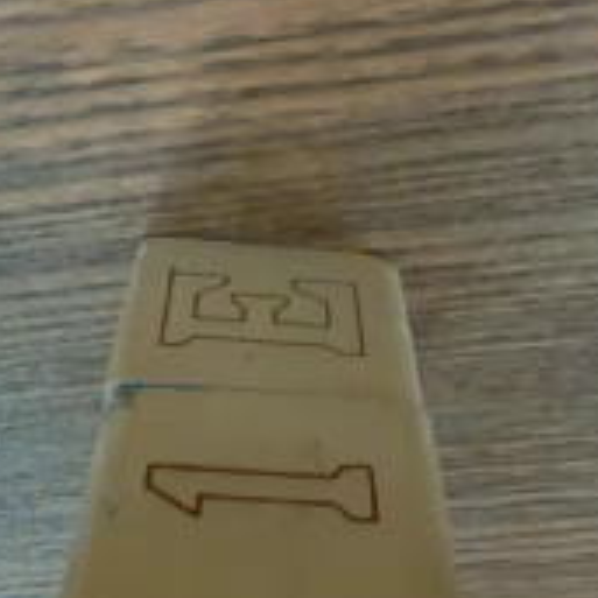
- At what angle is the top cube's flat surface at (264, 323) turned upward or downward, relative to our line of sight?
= upward by 59 degrees
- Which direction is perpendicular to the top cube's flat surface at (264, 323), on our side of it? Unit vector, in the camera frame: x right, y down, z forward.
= [0.12, -0.87, -0.49]
